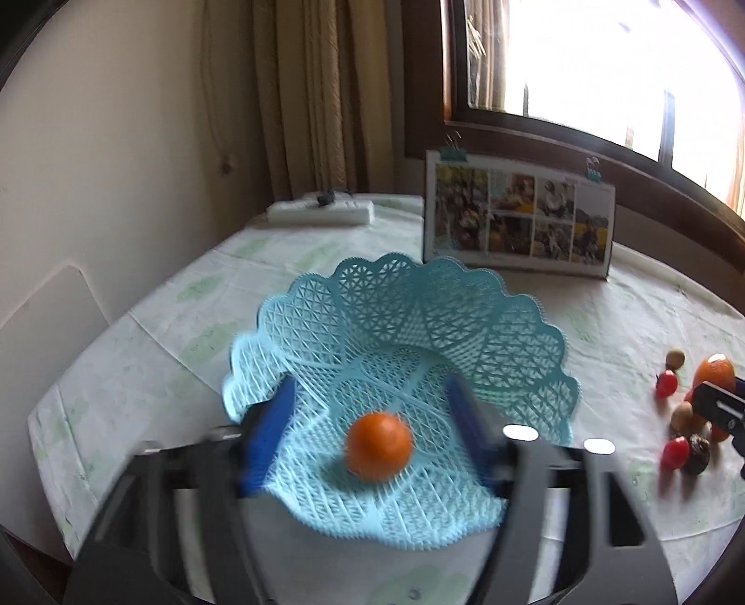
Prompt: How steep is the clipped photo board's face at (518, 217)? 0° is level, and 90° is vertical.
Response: 72°

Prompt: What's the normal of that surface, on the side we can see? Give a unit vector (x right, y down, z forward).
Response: x=-0.11, y=0.33, z=-0.94

